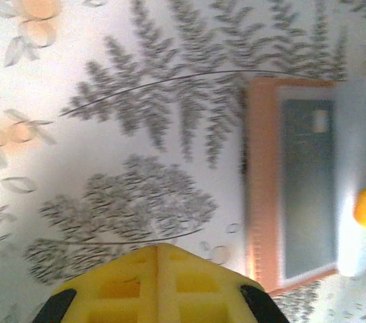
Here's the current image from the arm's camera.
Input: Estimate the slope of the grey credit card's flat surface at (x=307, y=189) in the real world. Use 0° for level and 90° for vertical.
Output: 2 deg.
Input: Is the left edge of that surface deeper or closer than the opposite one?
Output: Closer.
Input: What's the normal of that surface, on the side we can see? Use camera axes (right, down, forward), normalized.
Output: [0.47, 0.06, -0.88]
